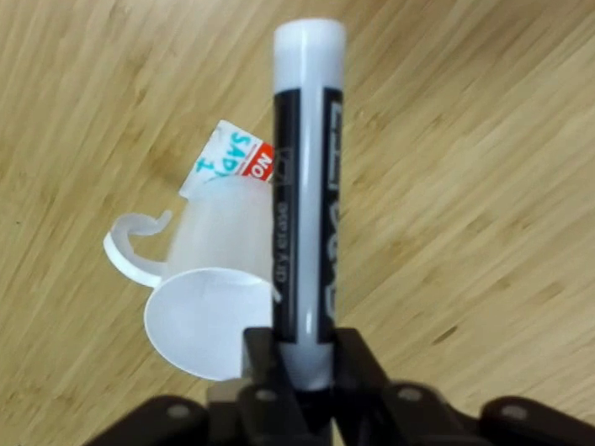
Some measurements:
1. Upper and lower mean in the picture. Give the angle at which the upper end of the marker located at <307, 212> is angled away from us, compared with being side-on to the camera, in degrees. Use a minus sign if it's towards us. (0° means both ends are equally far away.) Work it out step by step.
Ends: upper <311, 19>; lower <303, 391>
Axis, lower to upper (right, down, forward): (0.01, -1.00, -0.02)
Result: 0
